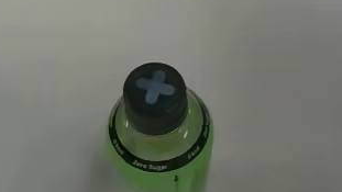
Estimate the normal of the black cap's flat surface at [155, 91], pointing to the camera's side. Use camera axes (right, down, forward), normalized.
[-0.04, -0.43, -0.90]
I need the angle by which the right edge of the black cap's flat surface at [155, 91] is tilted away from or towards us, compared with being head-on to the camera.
4° towards
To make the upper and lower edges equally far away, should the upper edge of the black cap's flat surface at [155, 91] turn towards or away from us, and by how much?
turn it 26° towards us
